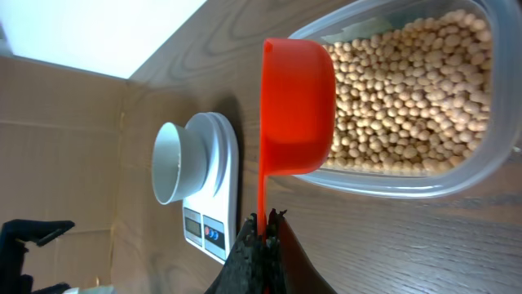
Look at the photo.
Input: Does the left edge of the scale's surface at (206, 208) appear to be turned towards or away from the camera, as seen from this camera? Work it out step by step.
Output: Normal (right, down, forward): [-0.78, 0.05, -0.63]
Result: away
